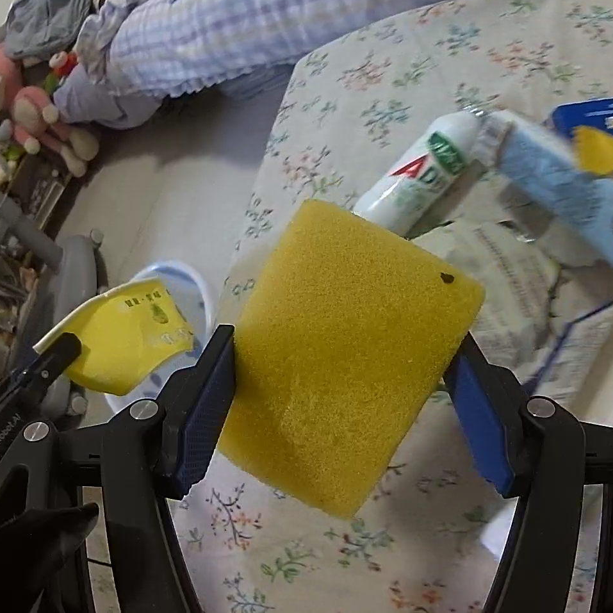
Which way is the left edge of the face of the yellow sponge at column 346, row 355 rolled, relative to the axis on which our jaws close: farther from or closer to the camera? farther from the camera
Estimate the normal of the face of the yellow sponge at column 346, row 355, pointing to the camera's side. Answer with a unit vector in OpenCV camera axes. x=-0.24, y=0.05, z=-0.97
